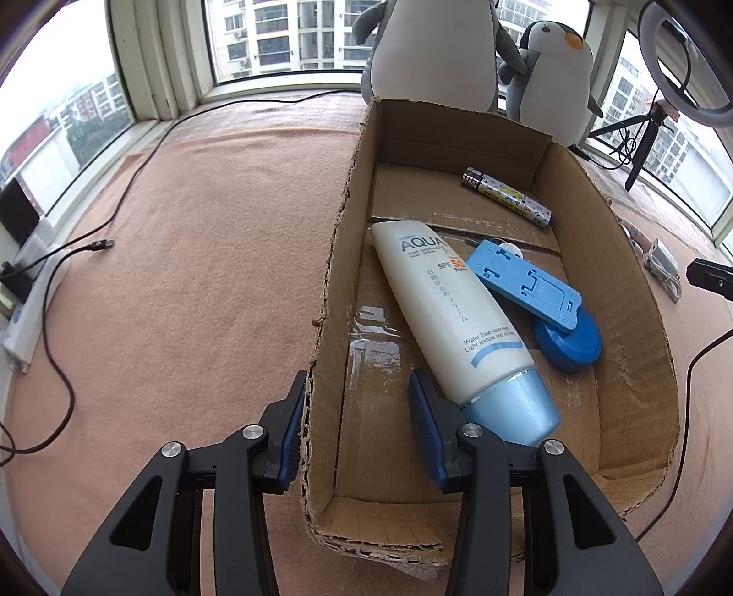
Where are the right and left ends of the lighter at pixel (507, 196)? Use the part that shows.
(550, 222) and (463, 173)
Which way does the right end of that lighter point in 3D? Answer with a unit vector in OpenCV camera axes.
x=0.80, y=0.52, z=-0.30
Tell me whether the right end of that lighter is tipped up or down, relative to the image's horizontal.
Down.
